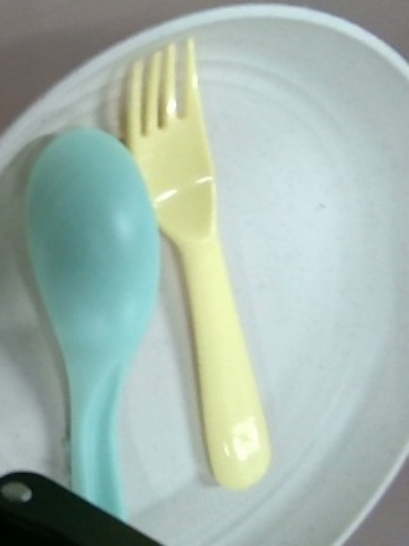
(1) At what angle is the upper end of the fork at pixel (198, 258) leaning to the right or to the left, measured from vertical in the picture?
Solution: Left by 14°.
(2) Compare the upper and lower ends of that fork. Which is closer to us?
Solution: Upper.
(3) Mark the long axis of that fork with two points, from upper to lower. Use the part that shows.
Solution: (144, 51) and (256, 487)
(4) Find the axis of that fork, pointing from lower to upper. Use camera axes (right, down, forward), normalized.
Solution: [-0.18, -0.85, -0.50]
